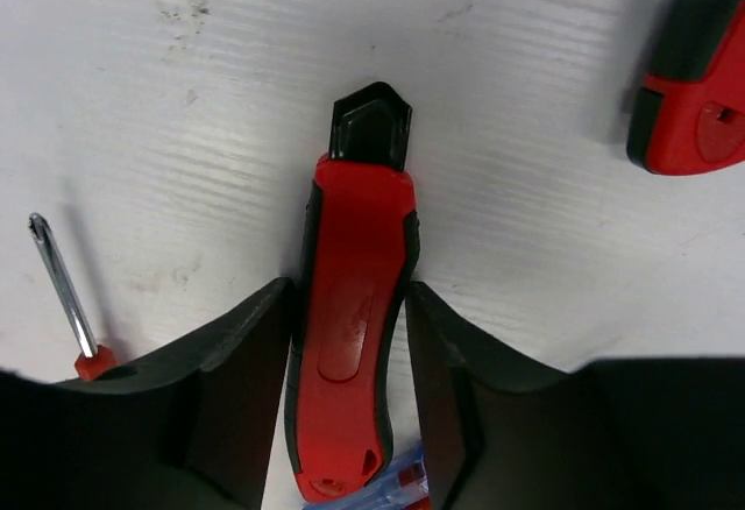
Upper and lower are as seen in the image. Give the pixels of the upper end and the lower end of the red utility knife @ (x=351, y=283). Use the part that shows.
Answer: (x=372, y=82) and (x=329, y=502)
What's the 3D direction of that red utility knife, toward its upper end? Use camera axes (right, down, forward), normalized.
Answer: x=0.11, y=-0.88, z=-0.47
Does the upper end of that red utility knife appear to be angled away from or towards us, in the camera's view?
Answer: towards
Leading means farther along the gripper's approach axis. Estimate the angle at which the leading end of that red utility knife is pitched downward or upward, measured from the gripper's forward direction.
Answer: 65 deg up
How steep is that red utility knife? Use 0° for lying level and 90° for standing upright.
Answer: 6 deg
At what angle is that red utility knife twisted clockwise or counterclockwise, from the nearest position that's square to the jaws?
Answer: 6 deg CW
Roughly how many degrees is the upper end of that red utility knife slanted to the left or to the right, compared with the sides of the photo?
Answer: 6 deg right
